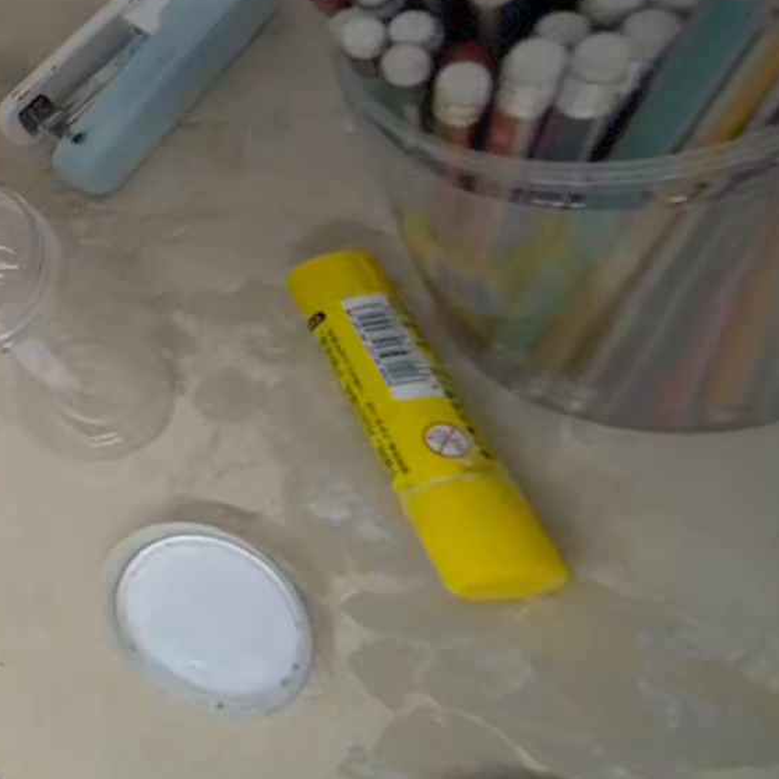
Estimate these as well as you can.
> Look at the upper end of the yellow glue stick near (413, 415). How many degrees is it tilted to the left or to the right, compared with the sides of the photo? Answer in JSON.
{"direction": "left", "degrees": 29}
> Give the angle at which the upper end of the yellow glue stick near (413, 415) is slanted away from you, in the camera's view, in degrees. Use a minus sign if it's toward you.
18
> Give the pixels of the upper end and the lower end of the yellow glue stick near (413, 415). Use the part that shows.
(325, 255) and (515, 598)
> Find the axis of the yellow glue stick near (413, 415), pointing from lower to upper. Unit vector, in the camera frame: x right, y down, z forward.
(-0.33, -0.89, 0.32)
